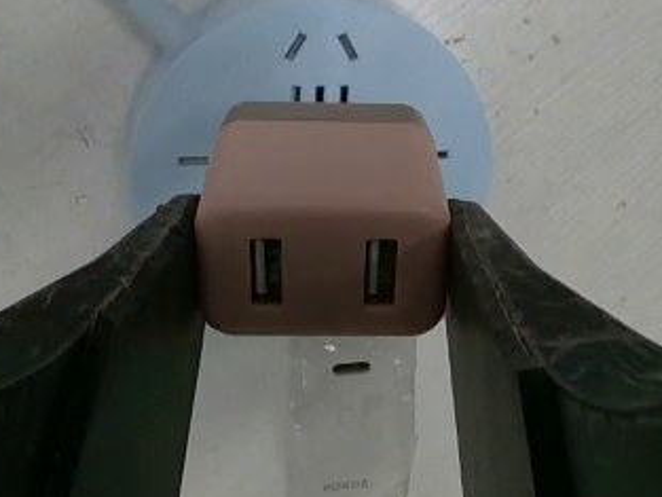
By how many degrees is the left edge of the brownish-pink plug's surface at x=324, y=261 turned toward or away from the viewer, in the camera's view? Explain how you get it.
Normal (right, down, forward): x=-0.01, y=0.47, z=-0.89
Result: 1° away

